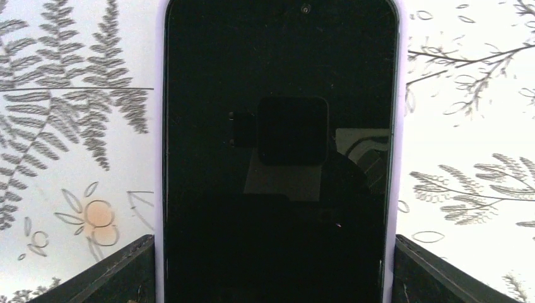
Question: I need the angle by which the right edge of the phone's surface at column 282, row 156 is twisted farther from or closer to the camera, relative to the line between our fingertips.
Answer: 0°.

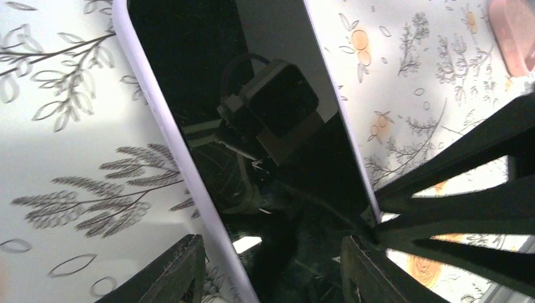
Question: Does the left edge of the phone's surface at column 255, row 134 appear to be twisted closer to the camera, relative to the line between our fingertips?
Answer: Yes.

